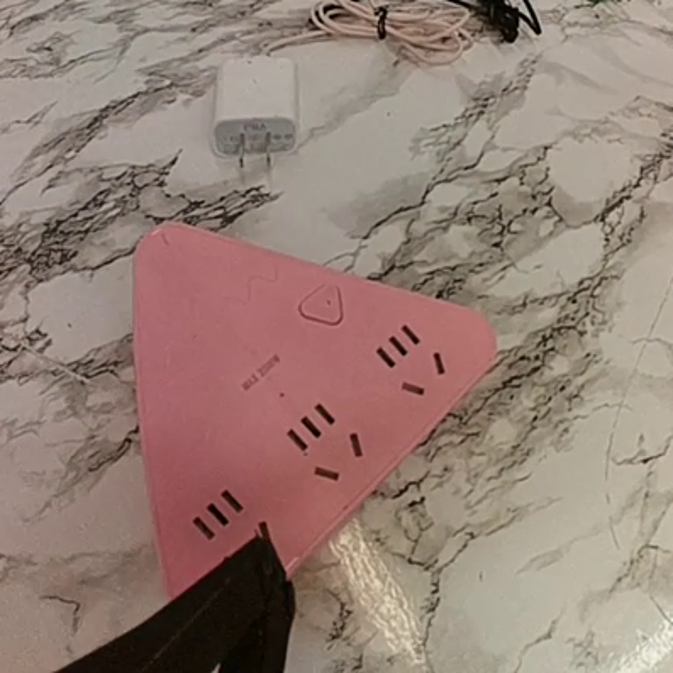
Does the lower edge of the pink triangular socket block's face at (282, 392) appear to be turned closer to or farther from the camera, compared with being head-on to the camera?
closer
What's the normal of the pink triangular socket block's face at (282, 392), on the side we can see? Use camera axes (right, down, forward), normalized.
(0.17, -0.26, -0.95)
